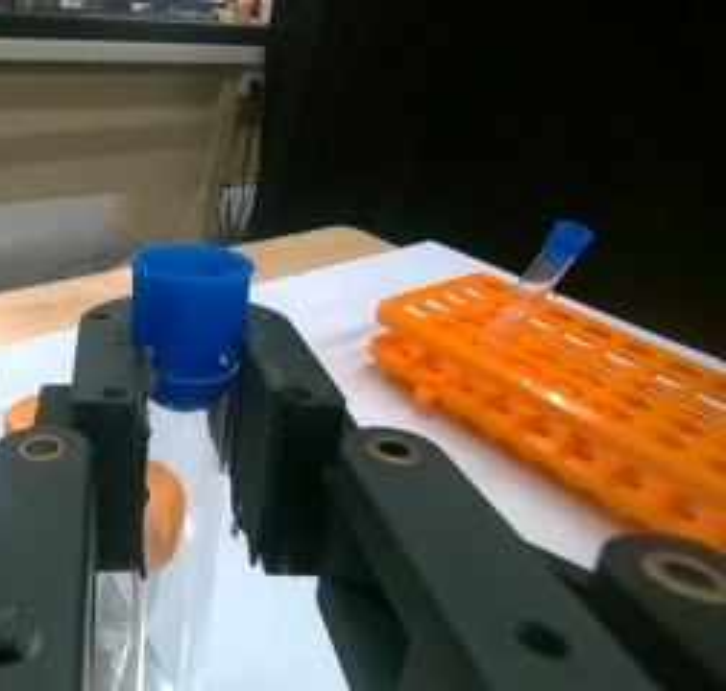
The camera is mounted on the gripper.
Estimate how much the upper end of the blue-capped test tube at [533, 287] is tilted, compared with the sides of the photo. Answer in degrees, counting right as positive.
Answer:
38
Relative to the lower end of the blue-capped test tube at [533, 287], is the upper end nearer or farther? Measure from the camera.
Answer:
Nearer
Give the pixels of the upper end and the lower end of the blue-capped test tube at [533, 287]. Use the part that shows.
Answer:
[580, 226] and [489, 344]
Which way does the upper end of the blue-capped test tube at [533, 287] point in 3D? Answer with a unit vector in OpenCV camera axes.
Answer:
[0.35, -0.67, -0.66]
